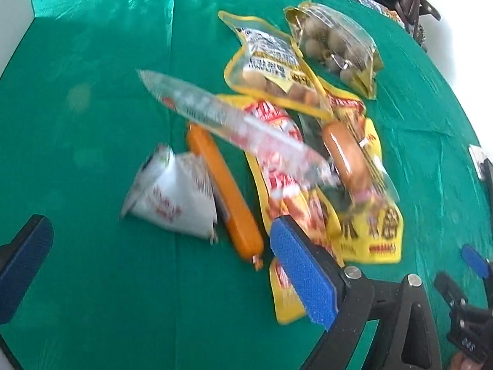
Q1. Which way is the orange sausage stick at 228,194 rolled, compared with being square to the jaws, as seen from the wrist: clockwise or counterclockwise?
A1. CCW

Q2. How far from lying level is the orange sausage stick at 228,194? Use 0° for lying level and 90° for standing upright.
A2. 2°

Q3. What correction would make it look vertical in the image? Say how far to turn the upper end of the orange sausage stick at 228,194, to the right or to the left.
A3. turn it 24° right

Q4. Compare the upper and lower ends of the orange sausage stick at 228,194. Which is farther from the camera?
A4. upper

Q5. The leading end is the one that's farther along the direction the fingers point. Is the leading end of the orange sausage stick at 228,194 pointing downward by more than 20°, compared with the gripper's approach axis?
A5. no

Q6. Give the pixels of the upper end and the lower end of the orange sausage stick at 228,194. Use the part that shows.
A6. 193,120 and 260,268

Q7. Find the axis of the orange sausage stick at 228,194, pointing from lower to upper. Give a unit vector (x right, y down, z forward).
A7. x=-0.44, y=-0.87, z=0.21

